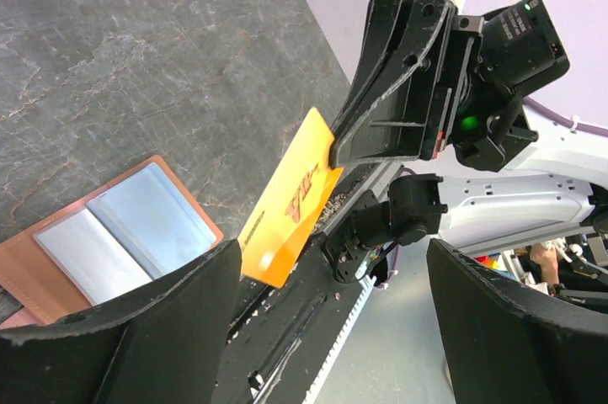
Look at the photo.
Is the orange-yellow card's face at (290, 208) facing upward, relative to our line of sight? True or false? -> False
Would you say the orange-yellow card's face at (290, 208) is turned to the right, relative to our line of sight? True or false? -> True
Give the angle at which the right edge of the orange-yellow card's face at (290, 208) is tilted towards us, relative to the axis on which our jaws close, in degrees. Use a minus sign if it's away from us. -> -55
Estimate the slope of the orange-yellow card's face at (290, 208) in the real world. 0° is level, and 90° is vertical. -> 35 degrees
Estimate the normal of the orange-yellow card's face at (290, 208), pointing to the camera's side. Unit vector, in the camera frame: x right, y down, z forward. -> (0.78, 0.28, -0.57)
